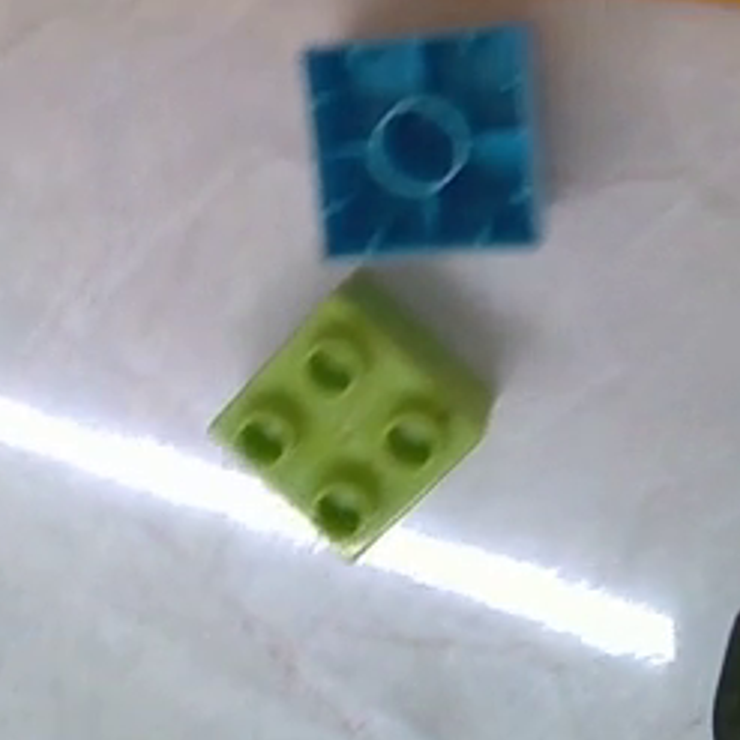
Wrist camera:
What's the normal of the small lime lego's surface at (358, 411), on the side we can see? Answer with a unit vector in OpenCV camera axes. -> x=-0.18, y=0.22, z=-0.96
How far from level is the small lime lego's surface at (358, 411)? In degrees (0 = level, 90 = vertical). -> 4°.
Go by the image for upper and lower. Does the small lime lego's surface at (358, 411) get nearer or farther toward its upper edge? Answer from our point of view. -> Nearer.
